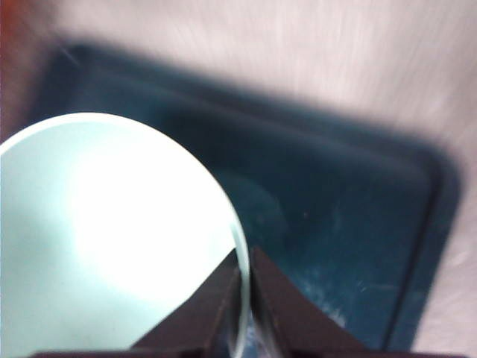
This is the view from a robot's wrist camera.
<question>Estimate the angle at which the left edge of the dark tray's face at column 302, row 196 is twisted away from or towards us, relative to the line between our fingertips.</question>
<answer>away by 11°</answer>
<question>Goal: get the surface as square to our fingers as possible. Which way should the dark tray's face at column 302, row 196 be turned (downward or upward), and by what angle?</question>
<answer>turn it down by 26°</answer>
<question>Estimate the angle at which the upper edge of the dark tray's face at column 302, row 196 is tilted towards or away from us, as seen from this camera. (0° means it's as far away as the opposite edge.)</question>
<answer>away by 2°</answer>
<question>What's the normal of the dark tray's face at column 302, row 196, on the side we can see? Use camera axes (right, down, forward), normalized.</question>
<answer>[-0.20, -0.08, -0.98]</answer>
